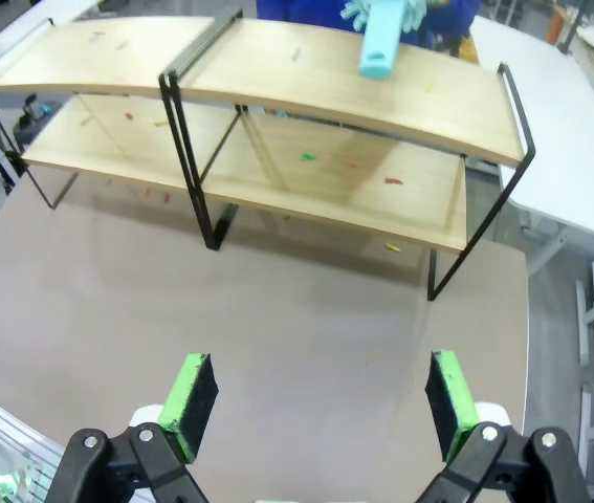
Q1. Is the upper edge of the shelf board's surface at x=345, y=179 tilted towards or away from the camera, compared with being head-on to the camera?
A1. away

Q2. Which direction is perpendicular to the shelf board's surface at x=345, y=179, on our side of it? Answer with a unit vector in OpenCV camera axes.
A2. [0.02, -0.51, -0.86]

